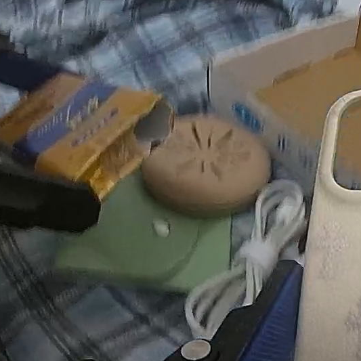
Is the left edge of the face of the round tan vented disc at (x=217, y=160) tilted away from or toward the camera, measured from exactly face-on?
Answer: Toward
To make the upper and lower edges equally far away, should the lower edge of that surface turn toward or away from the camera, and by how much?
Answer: Turn it 45 deg away from the camera
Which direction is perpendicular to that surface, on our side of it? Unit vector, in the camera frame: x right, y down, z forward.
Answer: [0.10, -0.66, -0.74]
